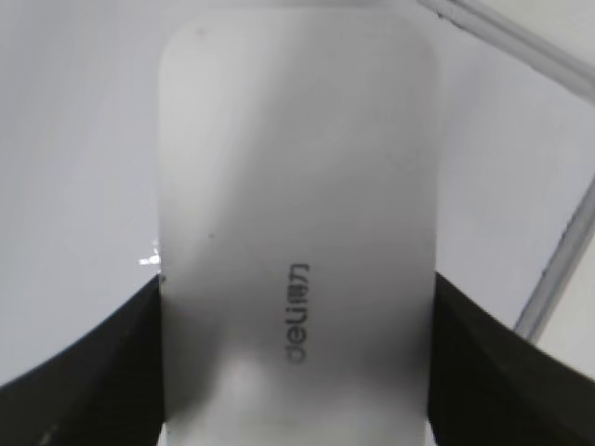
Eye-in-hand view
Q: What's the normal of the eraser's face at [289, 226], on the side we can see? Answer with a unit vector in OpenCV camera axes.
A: [0.00, 0.14, -0.99]
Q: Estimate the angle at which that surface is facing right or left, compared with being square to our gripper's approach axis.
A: 2° left
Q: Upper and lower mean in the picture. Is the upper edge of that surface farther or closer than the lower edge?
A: closer
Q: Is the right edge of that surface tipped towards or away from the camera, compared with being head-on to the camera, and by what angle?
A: 1° towards
